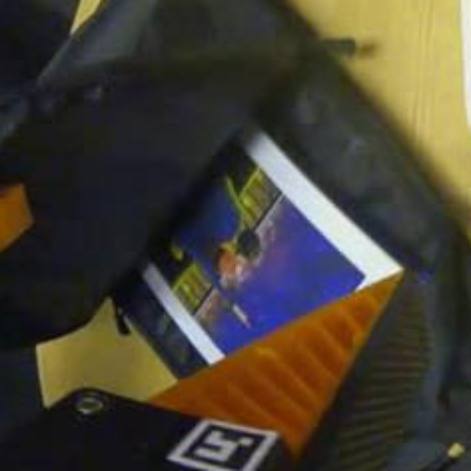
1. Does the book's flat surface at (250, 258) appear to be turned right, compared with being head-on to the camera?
no
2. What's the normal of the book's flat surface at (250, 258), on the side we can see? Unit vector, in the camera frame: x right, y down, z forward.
[-0.70, -0.02, -0.72]
